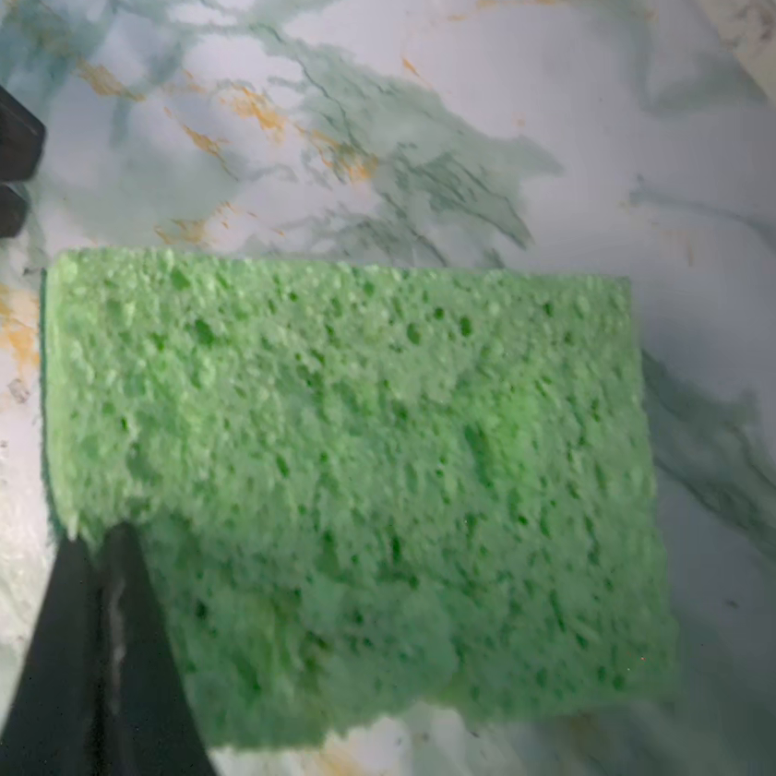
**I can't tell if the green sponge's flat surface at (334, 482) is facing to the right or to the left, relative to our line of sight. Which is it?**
right

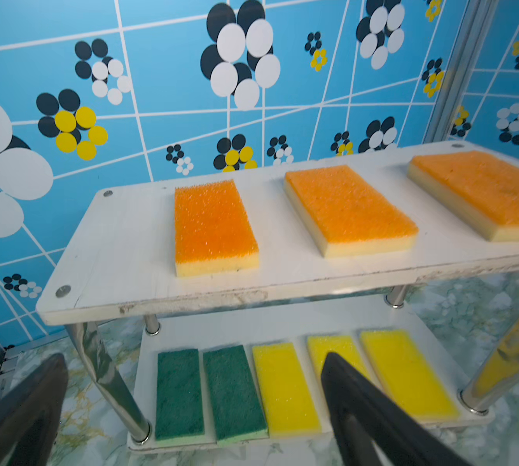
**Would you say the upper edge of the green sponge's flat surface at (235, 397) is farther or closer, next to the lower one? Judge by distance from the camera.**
farther

